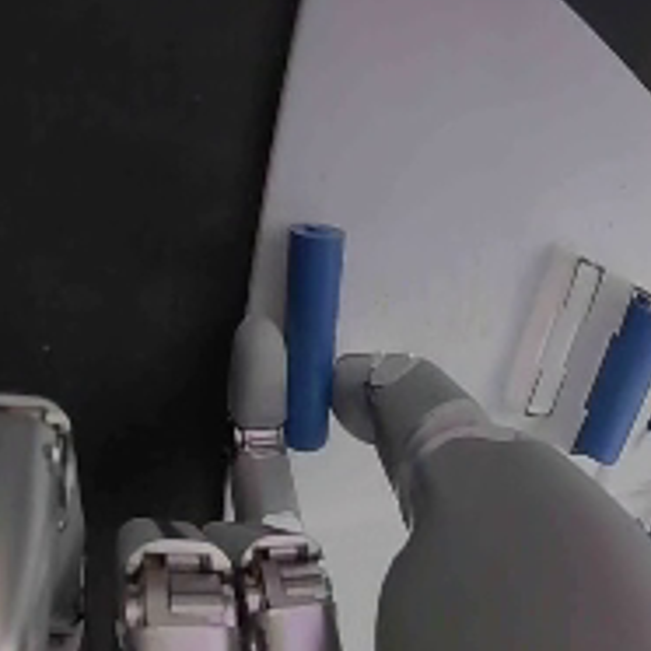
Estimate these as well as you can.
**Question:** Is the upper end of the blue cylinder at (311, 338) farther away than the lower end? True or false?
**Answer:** False

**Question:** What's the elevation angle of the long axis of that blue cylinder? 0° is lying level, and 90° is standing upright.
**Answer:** 0 deg

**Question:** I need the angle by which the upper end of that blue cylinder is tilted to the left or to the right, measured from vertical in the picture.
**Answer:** To the right by 3 deg

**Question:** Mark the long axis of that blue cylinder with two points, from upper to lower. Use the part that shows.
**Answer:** (317, 225) and (307, 450)

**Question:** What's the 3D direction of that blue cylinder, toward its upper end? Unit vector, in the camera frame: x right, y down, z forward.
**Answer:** x=0.06, y=-0.93, z=-0.36

